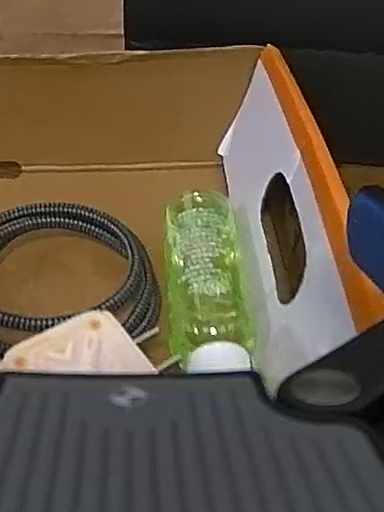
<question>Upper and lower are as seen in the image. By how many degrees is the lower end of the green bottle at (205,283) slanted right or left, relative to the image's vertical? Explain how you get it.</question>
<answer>Ends: lower (212,374); upper (197,191)
Result: 5 deg right</answer>
